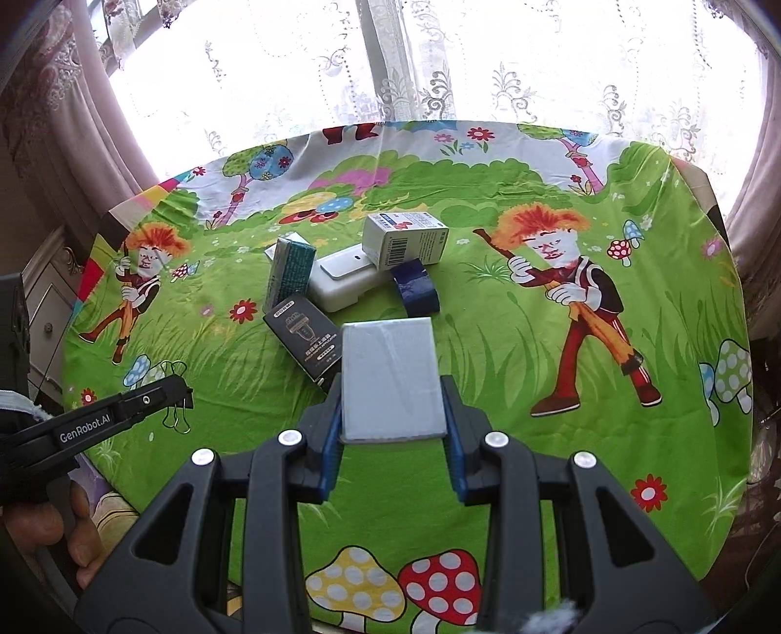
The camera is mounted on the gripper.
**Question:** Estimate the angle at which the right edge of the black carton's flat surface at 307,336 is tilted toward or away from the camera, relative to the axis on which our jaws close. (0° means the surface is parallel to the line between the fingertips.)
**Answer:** Toward by 9 degrees

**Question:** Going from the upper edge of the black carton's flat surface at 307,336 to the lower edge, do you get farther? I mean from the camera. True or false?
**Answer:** False

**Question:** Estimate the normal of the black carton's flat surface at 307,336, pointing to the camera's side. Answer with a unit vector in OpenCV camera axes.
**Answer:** x=-0.17, y=-0.60, z=-0.78

